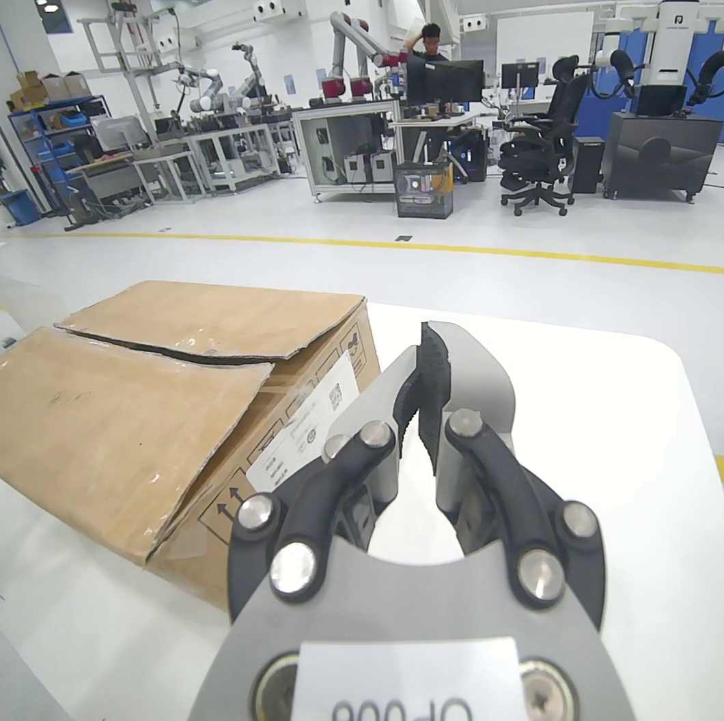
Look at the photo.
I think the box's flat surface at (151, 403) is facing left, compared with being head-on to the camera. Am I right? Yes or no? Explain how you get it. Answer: Normal (right, down, forward): [-0.22, -0.75, -0.62]
Result: yes
